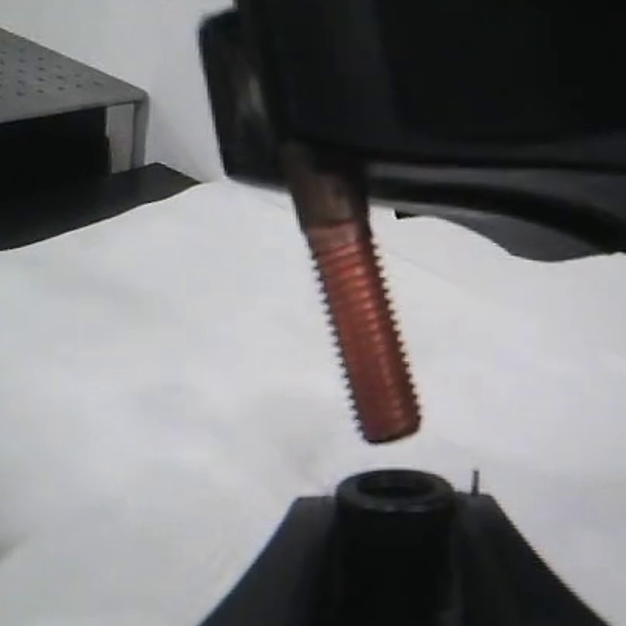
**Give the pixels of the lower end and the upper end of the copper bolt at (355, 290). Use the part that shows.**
(395, 439) and (314, 135)

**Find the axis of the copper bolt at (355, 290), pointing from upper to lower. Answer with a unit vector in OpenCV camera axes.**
x=0.26, y=0.96, z=0.03

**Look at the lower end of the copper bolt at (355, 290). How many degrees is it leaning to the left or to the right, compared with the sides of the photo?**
right by 15°

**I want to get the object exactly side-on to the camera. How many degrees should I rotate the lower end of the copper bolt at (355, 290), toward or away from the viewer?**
turn it toward the viewer by 1°

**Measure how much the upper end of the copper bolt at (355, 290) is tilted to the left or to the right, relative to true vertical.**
left by 32°

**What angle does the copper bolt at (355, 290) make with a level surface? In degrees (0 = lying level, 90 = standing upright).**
51°

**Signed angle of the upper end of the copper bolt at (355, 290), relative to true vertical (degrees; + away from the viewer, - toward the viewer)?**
27

